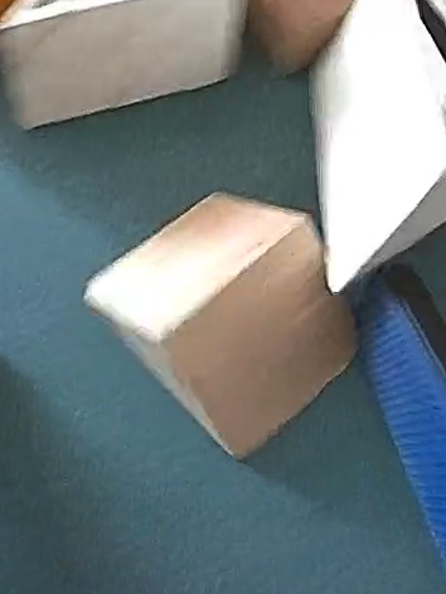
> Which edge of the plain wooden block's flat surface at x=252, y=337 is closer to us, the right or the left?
left
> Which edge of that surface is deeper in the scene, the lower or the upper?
lower
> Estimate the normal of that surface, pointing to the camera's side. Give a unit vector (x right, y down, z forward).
[0.54, 0.31, -0.79]
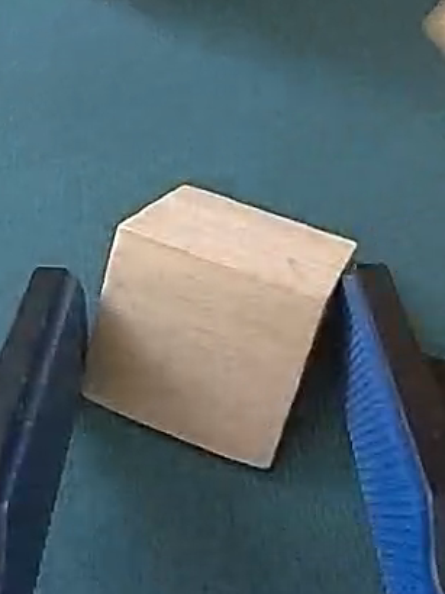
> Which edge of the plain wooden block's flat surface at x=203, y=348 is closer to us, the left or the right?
right
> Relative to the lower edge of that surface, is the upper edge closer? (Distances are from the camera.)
yep
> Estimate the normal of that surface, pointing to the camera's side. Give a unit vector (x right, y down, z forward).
[-0.26, 0.32, -0.91]
